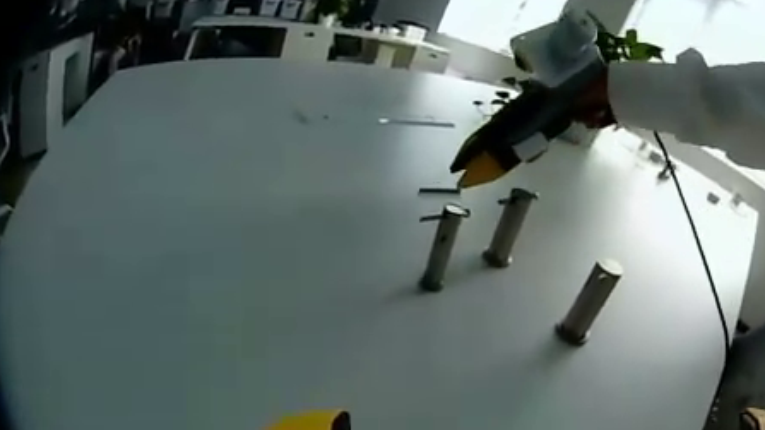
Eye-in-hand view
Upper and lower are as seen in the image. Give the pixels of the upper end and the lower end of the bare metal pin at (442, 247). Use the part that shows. (454, 203) and (430, 291)
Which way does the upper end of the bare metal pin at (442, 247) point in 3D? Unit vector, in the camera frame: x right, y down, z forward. (0.15, -0.85, -0.50)
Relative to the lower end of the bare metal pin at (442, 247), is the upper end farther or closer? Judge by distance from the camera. closer
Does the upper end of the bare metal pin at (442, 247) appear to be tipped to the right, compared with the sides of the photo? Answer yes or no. yes
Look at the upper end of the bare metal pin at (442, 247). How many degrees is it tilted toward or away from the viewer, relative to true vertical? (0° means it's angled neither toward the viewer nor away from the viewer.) 0°
